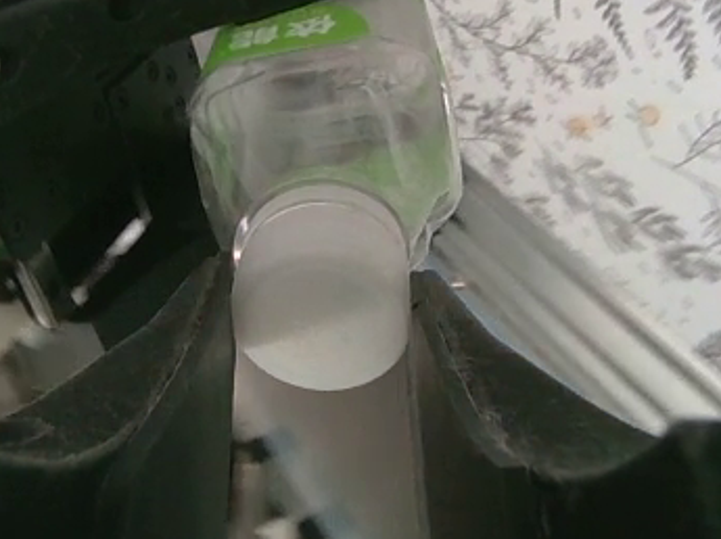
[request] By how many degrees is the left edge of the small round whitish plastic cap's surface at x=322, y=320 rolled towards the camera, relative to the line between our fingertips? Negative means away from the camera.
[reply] 1
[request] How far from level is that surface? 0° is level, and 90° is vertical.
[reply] 57 degrees
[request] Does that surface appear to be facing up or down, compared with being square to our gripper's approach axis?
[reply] up
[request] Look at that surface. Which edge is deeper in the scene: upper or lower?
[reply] the lower edge
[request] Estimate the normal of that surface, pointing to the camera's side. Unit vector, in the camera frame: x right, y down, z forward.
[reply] [0.03, 0.48, -0.88]
